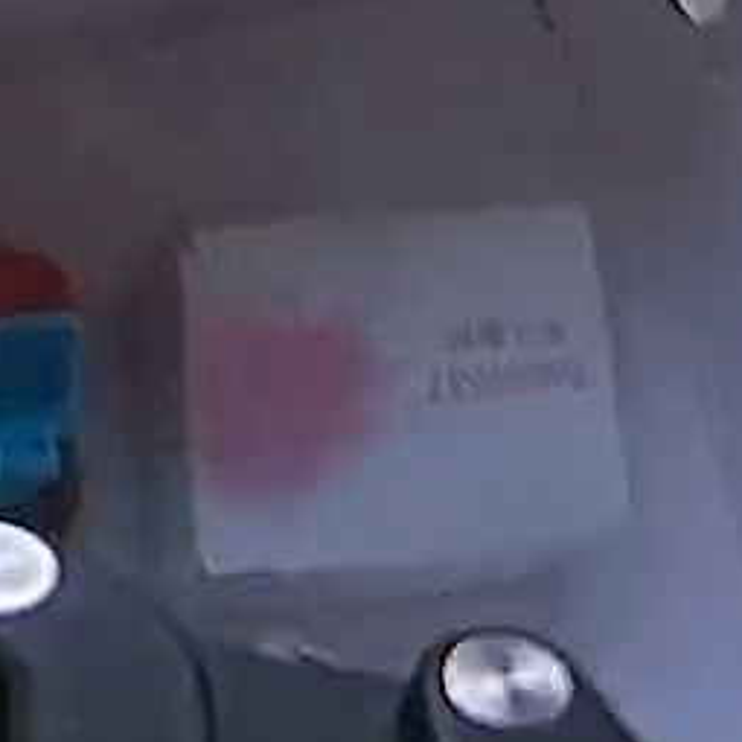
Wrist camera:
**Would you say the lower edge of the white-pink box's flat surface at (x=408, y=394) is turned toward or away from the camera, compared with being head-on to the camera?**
toward

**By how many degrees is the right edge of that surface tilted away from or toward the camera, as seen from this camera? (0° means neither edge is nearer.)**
away by 25°

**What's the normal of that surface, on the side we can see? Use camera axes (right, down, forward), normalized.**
[0.39, -0.29, -0.87]

